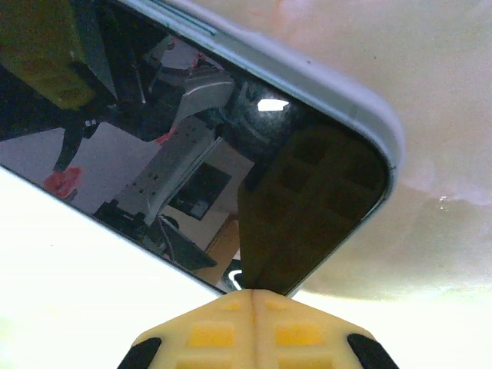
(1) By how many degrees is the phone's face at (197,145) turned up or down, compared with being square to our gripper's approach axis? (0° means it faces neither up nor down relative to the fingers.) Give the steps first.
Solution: Normal (right, down, forward): x=-0.25, y=0.42, z=-0.87
Fingers: x=0.01, y=-0.42, z=0.91
Result: 1 degree down
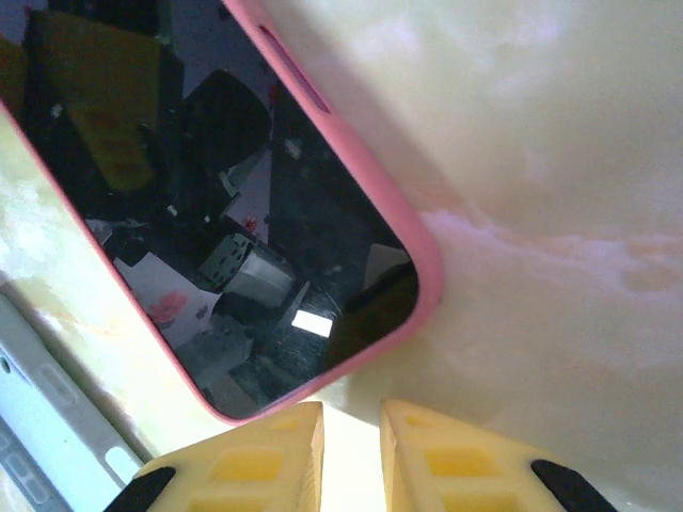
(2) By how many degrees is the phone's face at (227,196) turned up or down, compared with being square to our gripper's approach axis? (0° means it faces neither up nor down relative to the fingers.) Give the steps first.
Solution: Normal (right, down, forward): x=-0.44, y=0.24, z=-0.87
Fingers: x=0.01, y=-0.42, z=0.91
Result: 10 degrees up
